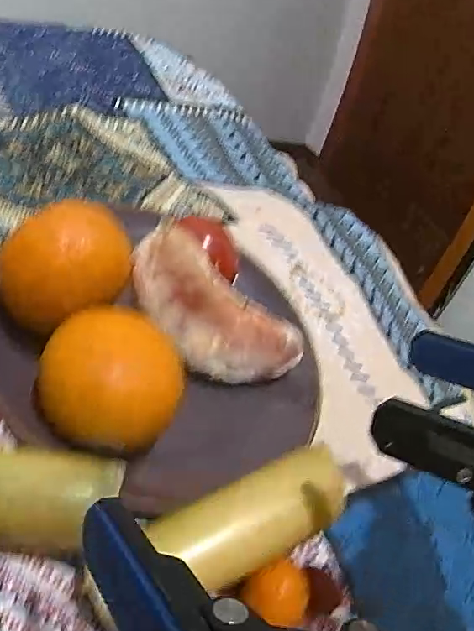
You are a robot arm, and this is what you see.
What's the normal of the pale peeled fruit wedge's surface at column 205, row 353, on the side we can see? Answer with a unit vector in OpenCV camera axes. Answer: [0.38, 0.14, -0.91]
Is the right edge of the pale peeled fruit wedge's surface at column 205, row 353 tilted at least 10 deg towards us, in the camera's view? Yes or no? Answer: no
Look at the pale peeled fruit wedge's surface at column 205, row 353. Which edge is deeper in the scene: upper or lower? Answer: lower
